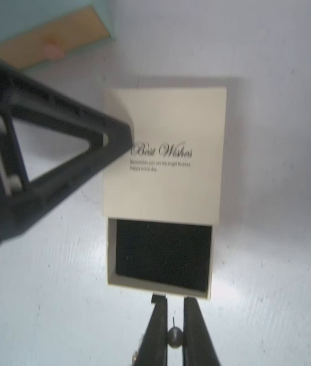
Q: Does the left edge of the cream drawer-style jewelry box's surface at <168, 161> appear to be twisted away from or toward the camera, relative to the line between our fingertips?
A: away from the camera
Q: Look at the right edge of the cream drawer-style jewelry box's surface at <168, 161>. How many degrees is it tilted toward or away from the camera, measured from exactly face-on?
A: toward the camera by 5 deg
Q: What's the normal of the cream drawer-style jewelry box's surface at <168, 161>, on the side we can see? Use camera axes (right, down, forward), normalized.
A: x=-0.15, y=0.06, z=-0.99
